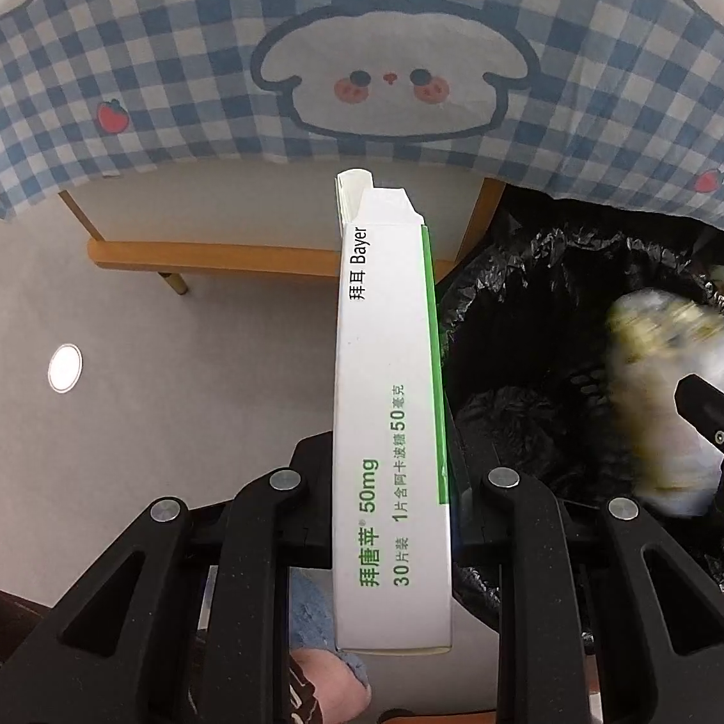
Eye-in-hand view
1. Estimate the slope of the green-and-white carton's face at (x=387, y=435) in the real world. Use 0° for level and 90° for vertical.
6 degrees
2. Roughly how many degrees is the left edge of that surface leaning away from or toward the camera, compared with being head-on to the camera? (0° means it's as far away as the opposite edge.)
0 degrees
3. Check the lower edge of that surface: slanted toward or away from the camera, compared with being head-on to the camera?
toward the camera
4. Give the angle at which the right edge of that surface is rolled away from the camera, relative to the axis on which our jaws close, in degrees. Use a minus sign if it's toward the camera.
0
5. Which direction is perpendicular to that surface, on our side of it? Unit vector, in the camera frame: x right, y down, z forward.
x=-0.05, y=-0.39, z=-0.92
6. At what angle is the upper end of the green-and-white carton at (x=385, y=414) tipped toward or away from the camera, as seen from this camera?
24 degrees away from the camera
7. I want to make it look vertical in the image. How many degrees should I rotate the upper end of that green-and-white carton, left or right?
turn it 1 degree right
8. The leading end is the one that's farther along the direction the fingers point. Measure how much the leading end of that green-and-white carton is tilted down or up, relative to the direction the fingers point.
44 degrees up
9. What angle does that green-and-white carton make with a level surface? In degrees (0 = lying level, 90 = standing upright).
6 degrees
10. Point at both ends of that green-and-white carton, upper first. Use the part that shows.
(x=380, y=168) and (x=393, y=655)
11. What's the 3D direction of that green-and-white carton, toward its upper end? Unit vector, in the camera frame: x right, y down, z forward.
x=0.00, y=-0.92, z=0.39
